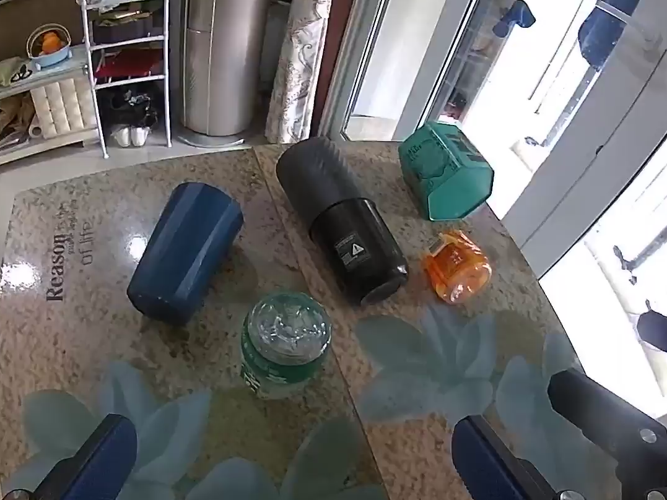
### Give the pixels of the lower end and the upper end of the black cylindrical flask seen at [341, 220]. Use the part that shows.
[386, 298] and [293, 144]

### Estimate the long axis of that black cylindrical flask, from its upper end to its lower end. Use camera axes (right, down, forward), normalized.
x=0.45, y=0.80, z=-0.41

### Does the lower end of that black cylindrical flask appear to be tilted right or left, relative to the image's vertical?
right

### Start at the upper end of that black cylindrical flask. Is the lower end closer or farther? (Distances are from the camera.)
closer

